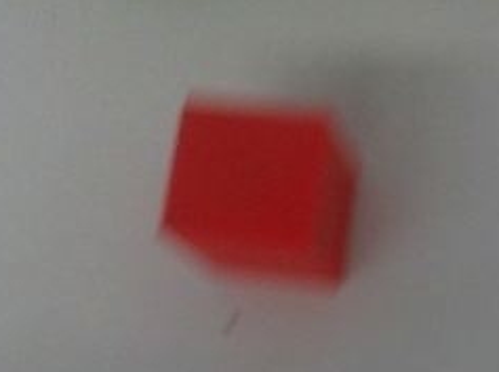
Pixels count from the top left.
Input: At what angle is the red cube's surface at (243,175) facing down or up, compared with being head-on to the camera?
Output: Up by 13°.
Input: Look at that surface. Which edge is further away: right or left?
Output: The left edge.
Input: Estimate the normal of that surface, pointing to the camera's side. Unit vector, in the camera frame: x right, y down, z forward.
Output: [-0.22, -0.20, -0.95]
